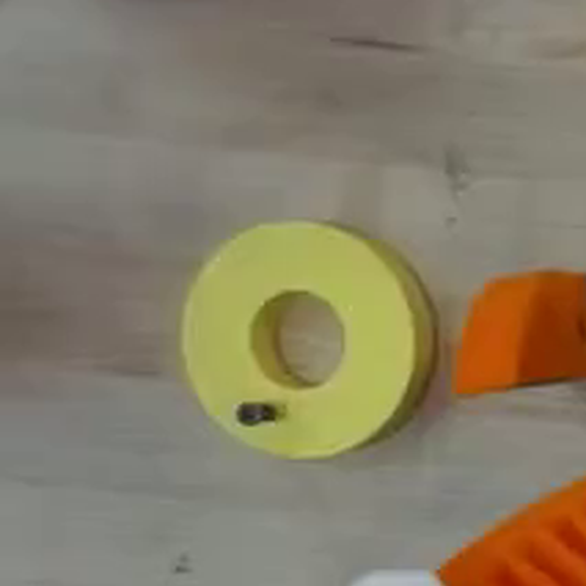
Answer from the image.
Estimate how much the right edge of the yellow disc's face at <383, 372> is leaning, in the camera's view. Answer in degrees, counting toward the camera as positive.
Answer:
29
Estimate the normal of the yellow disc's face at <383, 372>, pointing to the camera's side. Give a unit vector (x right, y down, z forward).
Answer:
x=-0.54, y=-0.01, z=-0.84
